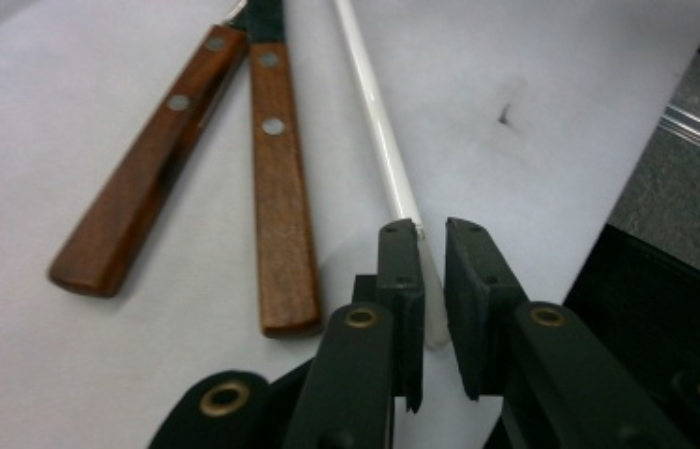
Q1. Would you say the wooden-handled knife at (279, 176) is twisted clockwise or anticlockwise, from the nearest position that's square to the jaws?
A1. Anticlockwise

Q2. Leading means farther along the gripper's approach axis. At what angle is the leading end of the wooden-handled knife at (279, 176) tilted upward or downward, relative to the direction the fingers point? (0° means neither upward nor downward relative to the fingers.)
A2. 50 degrees up

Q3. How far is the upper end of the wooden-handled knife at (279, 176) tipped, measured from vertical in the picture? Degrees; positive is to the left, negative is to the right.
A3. 5

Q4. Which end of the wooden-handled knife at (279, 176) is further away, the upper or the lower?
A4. Upper

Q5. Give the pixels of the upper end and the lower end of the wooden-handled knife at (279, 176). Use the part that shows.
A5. (264, 0) and (294, 335)

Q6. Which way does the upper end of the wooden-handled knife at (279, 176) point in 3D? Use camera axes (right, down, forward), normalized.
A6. (-0.14, -0.90, 0.40)

